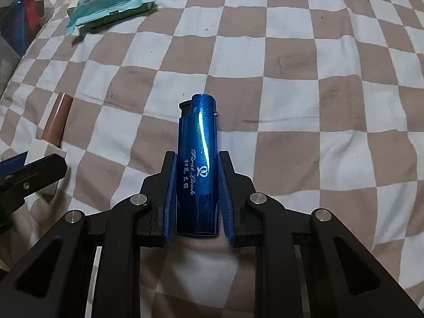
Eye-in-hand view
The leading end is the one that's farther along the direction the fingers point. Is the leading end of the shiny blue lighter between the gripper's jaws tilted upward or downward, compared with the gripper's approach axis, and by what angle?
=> Upward by 46°.
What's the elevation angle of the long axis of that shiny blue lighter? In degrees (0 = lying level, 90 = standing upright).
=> 2°.
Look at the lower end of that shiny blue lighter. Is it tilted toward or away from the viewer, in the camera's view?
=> Toward the viewer.
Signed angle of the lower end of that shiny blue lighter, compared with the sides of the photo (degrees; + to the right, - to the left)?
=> -1
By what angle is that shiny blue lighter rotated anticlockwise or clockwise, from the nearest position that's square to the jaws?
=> Clockwise by 1°.
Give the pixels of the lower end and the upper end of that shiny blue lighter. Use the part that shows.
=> <197, 236> and <198, 94>
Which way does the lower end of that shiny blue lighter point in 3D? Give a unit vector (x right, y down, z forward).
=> [0.01, 0.97, -0.25]
